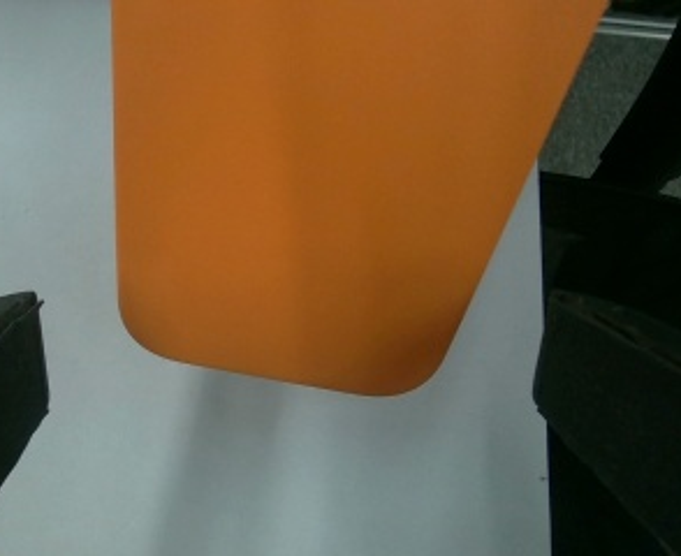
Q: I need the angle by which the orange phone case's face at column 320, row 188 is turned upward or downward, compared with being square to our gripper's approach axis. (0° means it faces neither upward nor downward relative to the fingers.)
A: Down by 16 degrees.
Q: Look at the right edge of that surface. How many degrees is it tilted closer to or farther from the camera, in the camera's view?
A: Farther by 1 degree.
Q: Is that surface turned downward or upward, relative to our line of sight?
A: Down.
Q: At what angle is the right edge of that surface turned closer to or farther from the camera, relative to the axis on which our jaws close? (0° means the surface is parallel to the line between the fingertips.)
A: Closer by 7 degrees.
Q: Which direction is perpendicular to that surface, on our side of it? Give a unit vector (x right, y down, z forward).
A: [0.04, 0.55, -0.83]
